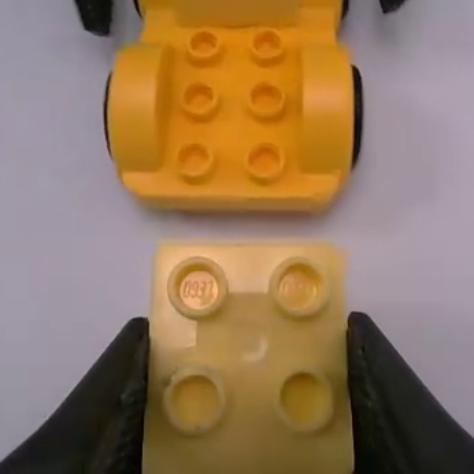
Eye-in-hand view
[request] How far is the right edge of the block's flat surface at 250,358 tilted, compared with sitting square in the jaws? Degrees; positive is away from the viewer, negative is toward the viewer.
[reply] 2
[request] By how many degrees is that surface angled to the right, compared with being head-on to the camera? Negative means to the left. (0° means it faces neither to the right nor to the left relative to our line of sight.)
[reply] 1
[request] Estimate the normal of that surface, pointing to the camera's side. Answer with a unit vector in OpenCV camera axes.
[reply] (0.00, -0.19, -0.98)
